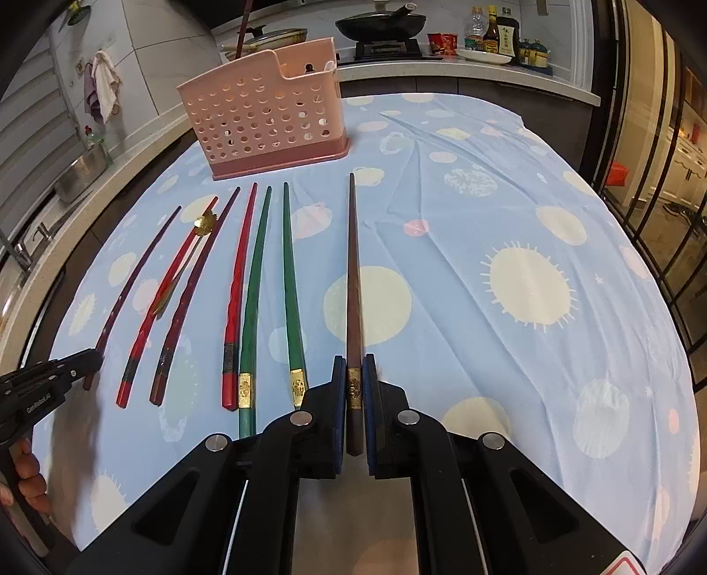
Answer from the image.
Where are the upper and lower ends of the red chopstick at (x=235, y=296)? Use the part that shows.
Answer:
(x=255, y=183) and (x=229, y=410)
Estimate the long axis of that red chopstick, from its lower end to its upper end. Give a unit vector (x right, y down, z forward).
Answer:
[-0.18, -0.75, 0.63]
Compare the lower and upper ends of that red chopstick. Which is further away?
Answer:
upper
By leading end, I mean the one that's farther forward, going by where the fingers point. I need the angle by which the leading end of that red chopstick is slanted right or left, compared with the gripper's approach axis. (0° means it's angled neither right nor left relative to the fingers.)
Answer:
left by 13°
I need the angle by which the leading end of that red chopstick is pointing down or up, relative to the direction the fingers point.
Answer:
up by 37°
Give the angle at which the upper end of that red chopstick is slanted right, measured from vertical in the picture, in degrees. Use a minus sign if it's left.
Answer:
7
